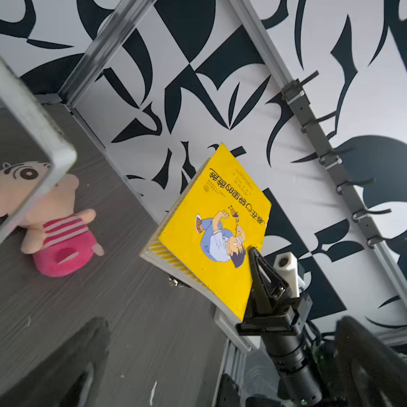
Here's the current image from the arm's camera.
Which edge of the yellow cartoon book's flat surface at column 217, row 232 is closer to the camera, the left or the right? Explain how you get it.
Normal (right, down, forward): x=0.63, y=-0.38, z=-0.68
Result: Left

